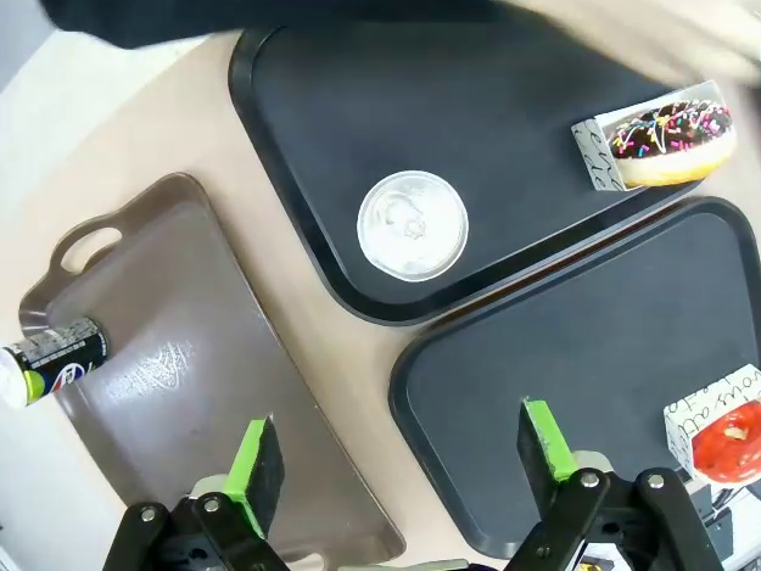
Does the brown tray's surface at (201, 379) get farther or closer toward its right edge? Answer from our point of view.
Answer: closer
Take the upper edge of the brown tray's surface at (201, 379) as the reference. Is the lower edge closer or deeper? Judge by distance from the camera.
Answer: deeper
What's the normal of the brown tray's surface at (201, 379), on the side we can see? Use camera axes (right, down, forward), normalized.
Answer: [-0.11, 0.21, -0.97]
